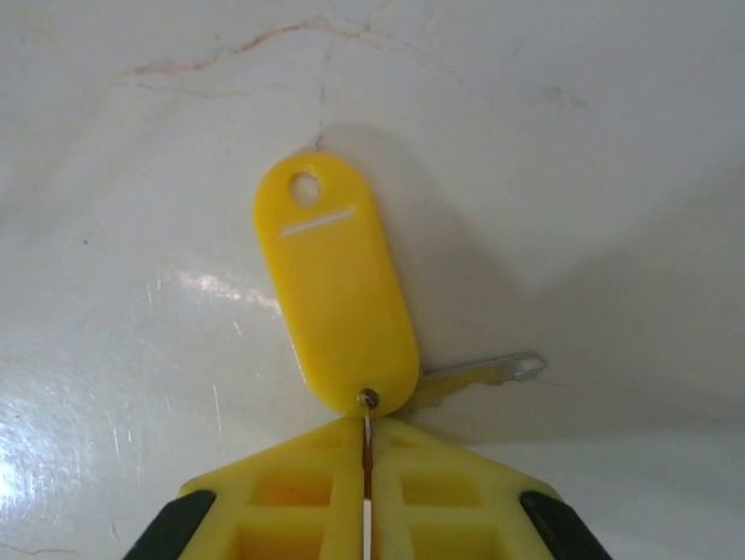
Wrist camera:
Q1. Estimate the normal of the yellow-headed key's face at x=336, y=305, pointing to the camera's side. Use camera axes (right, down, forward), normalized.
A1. x=-0.19, y=0.26, z=-0.95

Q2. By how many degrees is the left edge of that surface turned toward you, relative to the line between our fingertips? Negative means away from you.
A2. -11

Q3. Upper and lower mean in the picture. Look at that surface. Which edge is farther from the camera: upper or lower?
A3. lower

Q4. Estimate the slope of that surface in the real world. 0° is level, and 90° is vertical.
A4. 4 degrees

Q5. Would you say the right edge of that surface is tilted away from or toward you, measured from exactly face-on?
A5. toward

